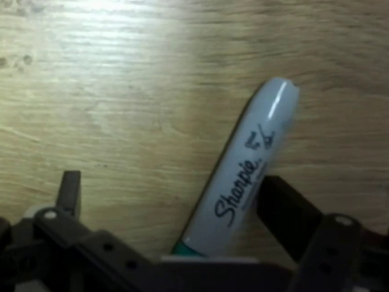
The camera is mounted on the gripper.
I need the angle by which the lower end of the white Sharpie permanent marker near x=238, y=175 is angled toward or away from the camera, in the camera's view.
1° toward

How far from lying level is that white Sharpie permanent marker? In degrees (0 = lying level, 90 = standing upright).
1°

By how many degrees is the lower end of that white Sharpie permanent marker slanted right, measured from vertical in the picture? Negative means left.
-25

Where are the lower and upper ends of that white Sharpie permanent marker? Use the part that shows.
x=195, y=266 and x=284, y=78

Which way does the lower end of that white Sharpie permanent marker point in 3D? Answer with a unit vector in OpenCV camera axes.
x=-0.40, y=0.91, z=-0.05

